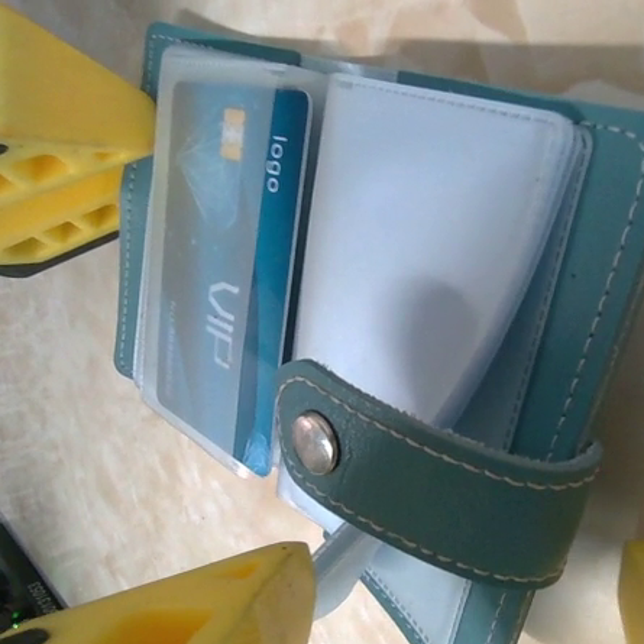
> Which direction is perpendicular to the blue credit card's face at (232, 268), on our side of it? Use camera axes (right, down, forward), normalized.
x=-0.76, y=0.06, z=-0.64
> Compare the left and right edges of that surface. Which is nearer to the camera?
The right edge
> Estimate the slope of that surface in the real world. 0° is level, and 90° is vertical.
3 deg
